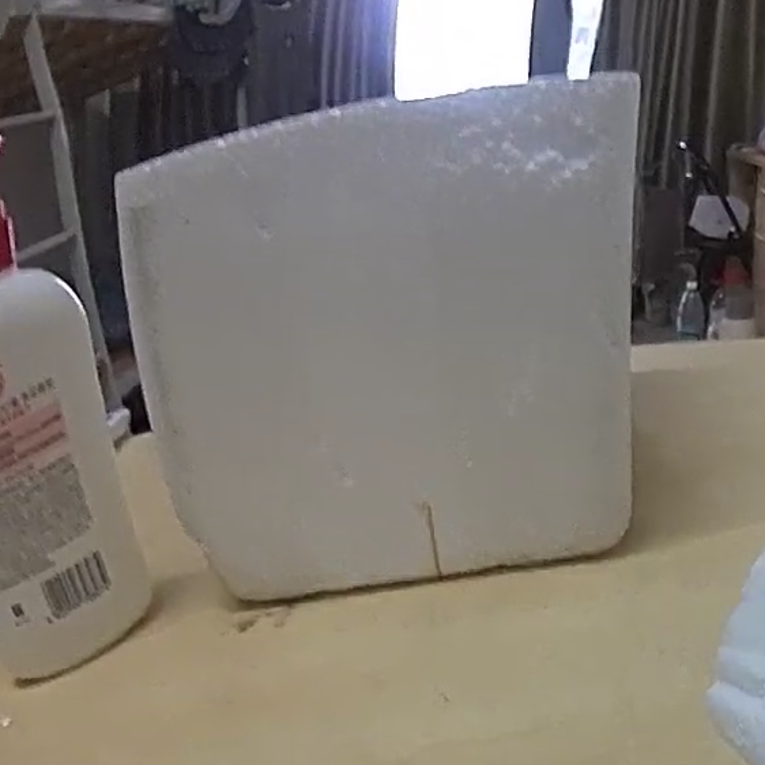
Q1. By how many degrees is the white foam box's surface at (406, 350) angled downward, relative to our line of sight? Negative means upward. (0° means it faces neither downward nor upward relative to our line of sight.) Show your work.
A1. Normal (right, down, forward): (-0.21, 0.31, -0.93)
Result: 16

